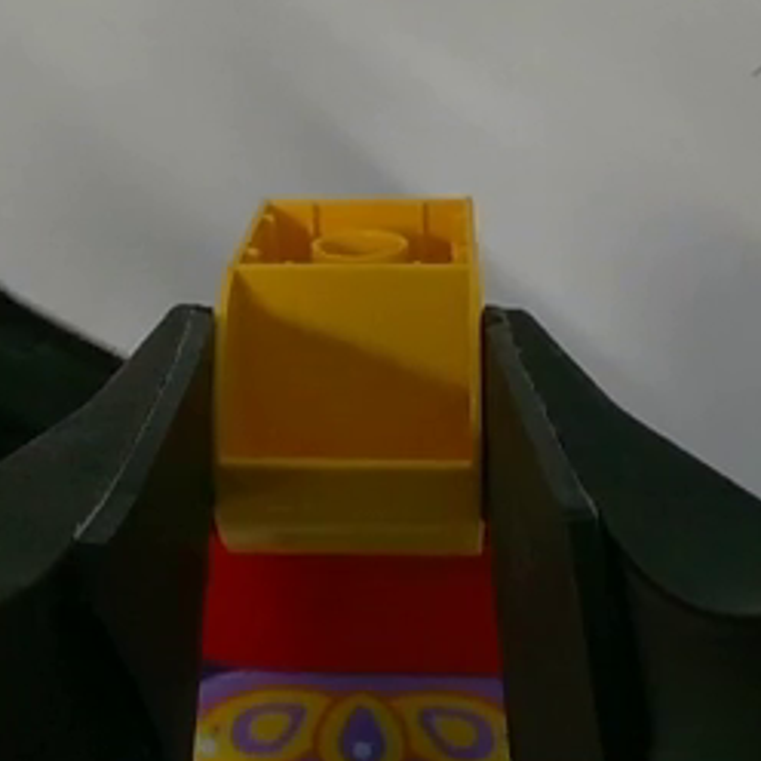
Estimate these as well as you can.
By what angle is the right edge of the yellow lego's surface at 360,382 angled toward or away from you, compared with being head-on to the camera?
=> Toward me by 4 degrees
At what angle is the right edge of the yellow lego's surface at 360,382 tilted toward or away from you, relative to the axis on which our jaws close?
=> Toward me by 3 degrees
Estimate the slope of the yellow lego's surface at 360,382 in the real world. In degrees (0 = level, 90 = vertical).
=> 33 degrees
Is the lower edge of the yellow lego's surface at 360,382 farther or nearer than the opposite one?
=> Nearer
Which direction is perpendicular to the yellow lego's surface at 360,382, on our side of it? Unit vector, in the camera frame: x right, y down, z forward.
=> (-0.05, -0.16, -0.99)
